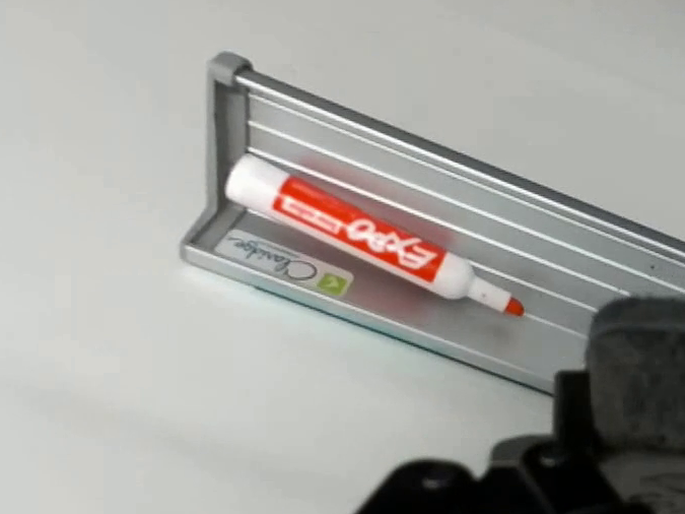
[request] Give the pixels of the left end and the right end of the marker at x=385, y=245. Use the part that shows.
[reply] x=230, y=172 and x=524, y=311
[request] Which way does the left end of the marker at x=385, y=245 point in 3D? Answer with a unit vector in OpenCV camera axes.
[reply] [-0.90, -0.42, 0.07]
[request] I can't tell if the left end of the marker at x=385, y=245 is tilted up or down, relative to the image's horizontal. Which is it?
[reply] up
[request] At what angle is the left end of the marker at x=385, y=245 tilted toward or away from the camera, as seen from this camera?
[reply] 2 degrees away from the camera
